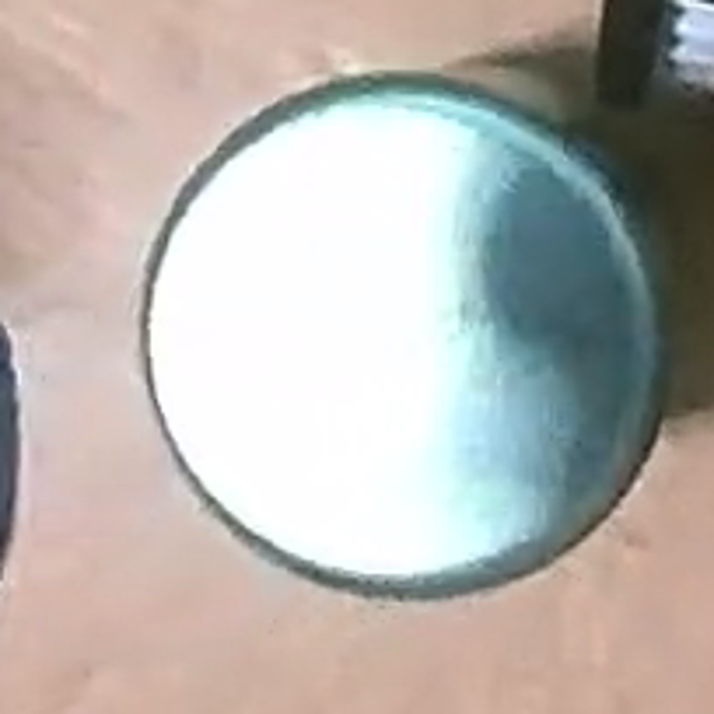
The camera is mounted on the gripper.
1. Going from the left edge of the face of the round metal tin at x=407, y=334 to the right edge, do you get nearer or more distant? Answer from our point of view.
nearer
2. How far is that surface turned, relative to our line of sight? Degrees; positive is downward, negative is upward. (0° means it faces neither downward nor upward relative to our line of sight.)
7
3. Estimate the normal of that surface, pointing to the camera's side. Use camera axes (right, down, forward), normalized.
x=-0.17, y=0.14, z=-0.98
